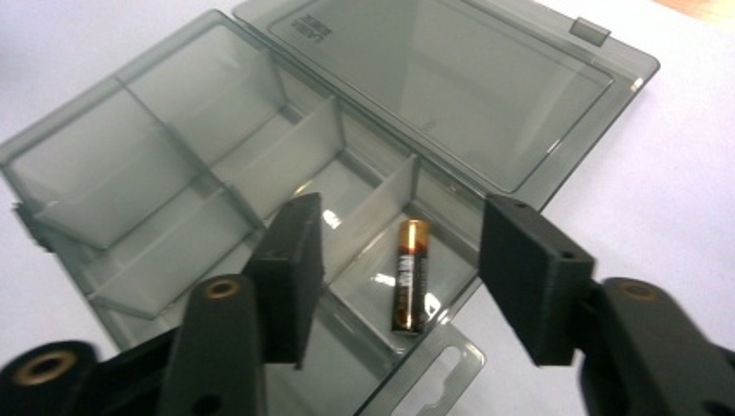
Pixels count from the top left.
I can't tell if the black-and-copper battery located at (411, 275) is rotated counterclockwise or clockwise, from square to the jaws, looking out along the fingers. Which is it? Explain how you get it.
Ends: upper (415, 220); lower (407, 333)
Axis, lower to upper (right, down, forward): (0.12, -0.89, 0.44)
Fingers: (-0.01, -0.31, 0.95)
Result: Clockwise
